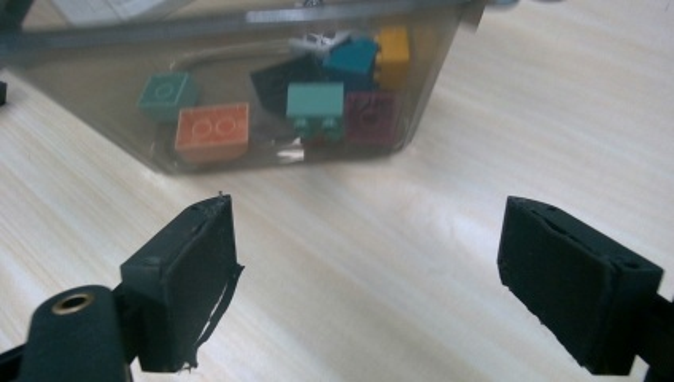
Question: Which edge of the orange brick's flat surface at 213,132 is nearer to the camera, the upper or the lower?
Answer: upper

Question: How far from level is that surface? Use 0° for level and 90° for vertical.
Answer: 84 deg

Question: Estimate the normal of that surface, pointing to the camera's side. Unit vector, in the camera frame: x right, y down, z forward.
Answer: (0.09, 0.93, -0.36)

